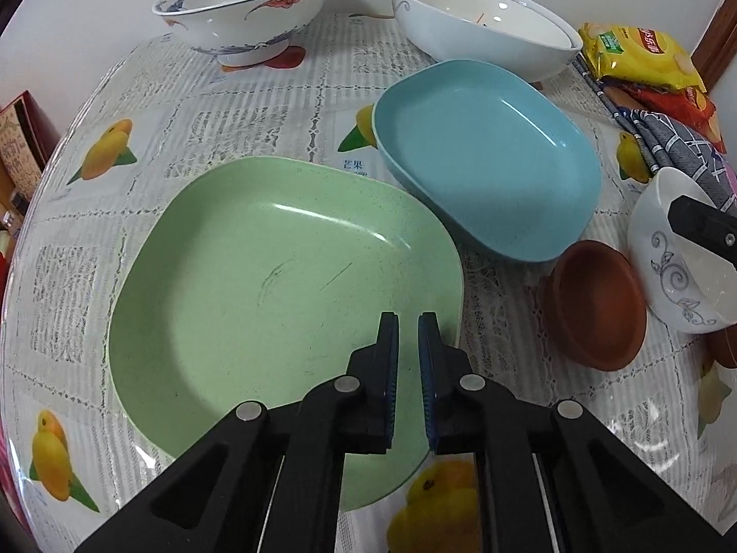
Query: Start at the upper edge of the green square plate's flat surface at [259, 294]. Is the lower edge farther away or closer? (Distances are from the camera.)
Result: closer
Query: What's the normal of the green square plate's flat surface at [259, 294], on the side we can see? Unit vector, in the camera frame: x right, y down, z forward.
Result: [0.06, -0.31, -0.95]
